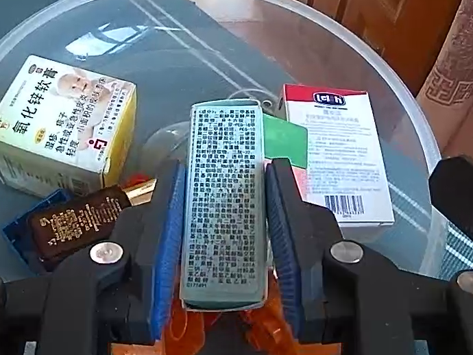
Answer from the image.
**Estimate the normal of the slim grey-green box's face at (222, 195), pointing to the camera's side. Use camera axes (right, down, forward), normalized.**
[0.02, -0.33, -0.94]

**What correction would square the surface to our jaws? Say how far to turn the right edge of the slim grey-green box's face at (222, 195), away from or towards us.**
turn it 1 degree away from us

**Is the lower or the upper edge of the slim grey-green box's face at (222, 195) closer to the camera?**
lower

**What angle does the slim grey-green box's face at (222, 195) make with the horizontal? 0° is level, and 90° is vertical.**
15 degrees

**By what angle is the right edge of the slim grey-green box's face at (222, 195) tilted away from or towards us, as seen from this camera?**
0 degrees

